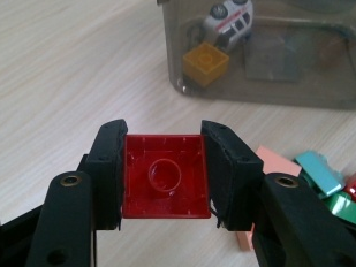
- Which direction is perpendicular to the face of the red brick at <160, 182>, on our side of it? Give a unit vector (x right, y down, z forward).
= (0.15, -0.42, -0.89)
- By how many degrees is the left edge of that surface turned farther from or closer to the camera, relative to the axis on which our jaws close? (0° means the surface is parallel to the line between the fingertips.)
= 1° closer
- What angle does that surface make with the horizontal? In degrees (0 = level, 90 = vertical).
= 7°
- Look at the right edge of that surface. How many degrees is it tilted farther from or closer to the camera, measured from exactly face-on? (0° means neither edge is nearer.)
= 6° farther
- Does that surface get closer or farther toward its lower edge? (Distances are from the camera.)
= closer
